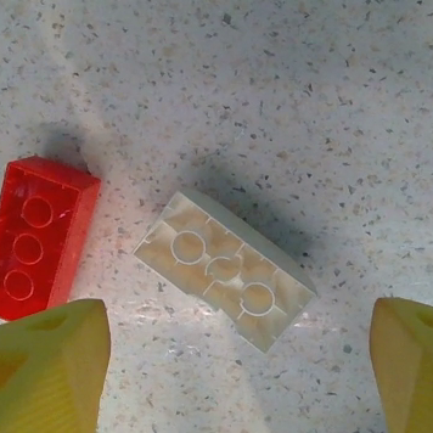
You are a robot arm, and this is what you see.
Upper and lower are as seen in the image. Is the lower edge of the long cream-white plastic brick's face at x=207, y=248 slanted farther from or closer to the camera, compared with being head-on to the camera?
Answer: Farther
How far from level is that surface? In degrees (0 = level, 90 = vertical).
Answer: 1°
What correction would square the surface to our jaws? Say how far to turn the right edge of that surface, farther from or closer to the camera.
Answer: Turn it 6° farther from the camera
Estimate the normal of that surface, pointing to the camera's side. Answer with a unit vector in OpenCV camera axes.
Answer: [-0.14, 0.27, -0.95]
